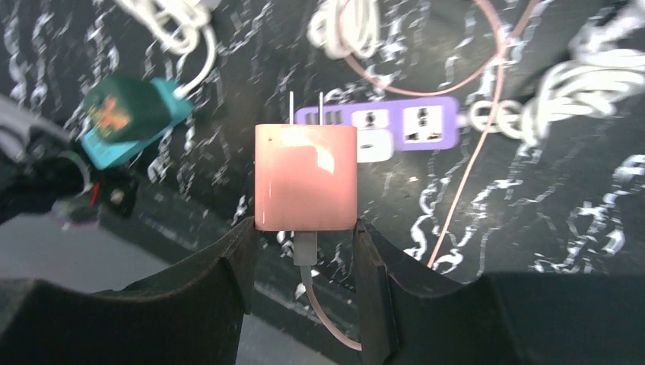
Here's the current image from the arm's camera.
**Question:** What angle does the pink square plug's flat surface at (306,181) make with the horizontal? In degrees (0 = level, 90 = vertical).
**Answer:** 25°

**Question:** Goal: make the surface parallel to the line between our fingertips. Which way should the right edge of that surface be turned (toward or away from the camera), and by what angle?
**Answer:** turn it toward the camera by 3°

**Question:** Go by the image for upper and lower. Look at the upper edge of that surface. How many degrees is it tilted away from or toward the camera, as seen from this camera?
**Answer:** toward by 3°

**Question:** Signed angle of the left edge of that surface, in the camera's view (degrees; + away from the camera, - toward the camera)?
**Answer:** -1

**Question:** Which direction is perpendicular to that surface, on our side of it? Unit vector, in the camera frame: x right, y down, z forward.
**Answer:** x=0.07, y=0.05, z=-1.00

